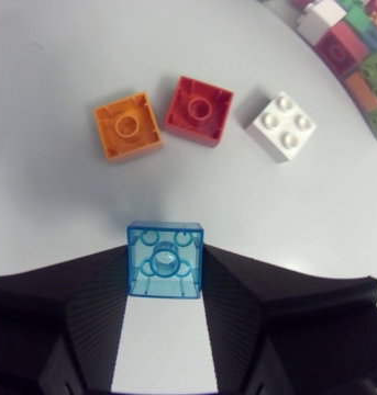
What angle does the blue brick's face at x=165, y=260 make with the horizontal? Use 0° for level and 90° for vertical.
1°.
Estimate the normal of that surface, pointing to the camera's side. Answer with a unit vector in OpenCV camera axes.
(0.04, 0.02, -1.00)
